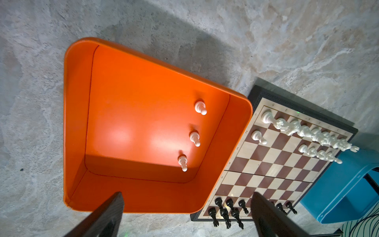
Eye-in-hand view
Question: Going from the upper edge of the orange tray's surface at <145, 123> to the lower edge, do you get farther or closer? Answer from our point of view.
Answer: Farther.

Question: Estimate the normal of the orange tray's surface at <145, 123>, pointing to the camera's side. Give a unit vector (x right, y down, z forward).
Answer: (0.22, 0.41, -0.89)

